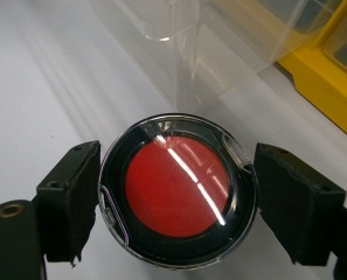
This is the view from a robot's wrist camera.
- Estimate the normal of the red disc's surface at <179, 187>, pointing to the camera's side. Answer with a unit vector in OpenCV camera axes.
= x=0.03, y=-0.37, z=-0.93
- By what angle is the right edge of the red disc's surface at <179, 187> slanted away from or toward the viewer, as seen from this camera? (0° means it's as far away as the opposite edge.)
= 3° away.
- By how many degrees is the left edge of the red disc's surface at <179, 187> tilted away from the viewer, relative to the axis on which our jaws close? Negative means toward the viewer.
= 3
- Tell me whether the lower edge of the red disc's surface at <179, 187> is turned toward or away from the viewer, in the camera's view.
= Toward.
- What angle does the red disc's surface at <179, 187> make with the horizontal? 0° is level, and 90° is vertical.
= 2°.
